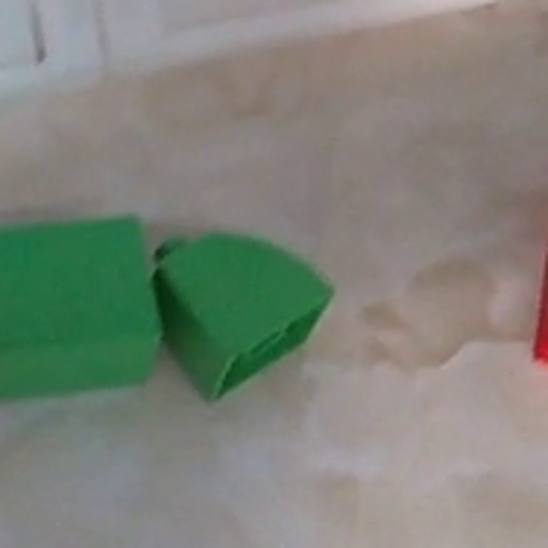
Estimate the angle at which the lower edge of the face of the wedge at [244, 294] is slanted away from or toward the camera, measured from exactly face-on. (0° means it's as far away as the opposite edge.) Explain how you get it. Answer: Normal (right, down, forward): (0.21, -0.44, -0.87)
Result: toward by 25 deg
